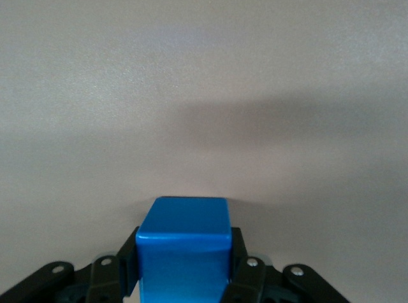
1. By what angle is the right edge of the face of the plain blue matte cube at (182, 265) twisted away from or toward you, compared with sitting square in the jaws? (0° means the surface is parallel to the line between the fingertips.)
toward me by 1 degree
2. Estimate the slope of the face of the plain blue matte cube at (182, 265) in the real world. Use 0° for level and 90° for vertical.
3 degrees
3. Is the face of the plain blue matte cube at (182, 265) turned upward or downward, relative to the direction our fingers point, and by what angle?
downward by 6 degrees
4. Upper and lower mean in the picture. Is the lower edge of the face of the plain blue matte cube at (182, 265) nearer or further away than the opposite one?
further away
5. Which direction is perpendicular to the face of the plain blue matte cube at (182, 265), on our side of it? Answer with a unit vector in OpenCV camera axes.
(-0.02, 0.22, -0.98)
